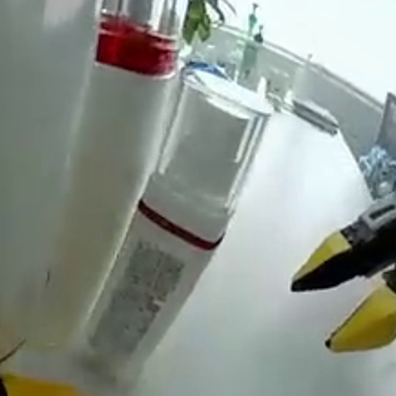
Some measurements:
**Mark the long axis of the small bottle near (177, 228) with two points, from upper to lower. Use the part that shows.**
(231, 81) and (101, 365)

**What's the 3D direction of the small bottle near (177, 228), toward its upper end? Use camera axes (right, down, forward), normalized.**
(0.40, -0.86, -0.33)

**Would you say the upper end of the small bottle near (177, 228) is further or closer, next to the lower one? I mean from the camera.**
Closer.

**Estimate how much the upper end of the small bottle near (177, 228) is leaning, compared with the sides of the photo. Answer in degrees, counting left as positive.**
-25

